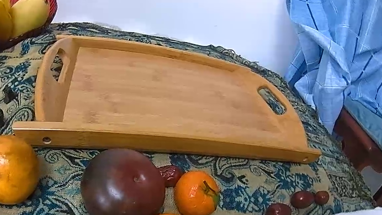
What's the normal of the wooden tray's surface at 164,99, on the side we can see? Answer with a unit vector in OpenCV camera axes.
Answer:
(0.33, -0.81, -0.49)
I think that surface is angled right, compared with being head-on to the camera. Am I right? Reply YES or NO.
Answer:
YES
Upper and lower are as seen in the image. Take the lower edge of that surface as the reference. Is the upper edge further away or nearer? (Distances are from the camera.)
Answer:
Further away.
